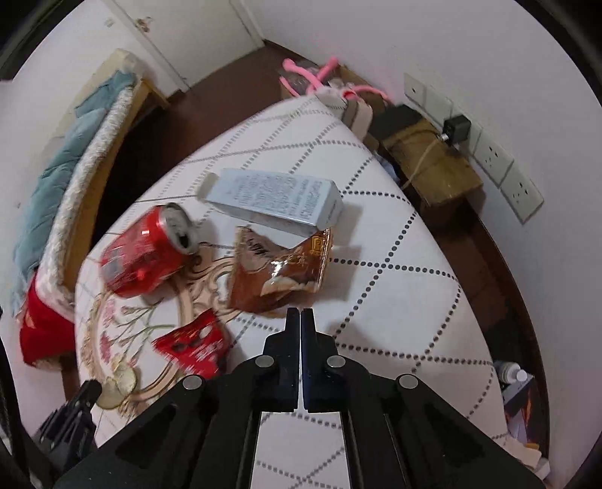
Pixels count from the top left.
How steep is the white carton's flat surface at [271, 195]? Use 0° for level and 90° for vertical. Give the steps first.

Normal (right, down, forward): x=-0.32, y=-0.35, z=-0.88
Up: x=-0.31, y=-0.37, z=-0.87
Result: 1 degree

